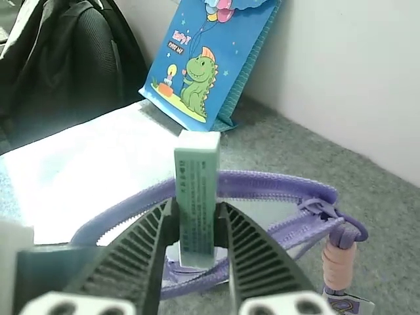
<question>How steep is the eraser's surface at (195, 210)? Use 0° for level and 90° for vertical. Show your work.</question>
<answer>Normal (right, down, forward): (-0.17, 0.44, -0.88)
Up: (-0.04, -0.75, -0.66)
Result: 75°.</answer>
